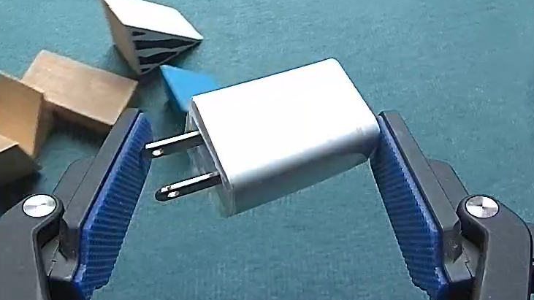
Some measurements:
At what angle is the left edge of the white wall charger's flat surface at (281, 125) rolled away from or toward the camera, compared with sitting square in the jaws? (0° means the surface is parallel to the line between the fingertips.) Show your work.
Normal (right, down, forward): x=0.11, y=-0.42, z=-0.90
Line between the fingertips: x=1.00, y=0.00, z=0.03
Result: toward by 4 degrees
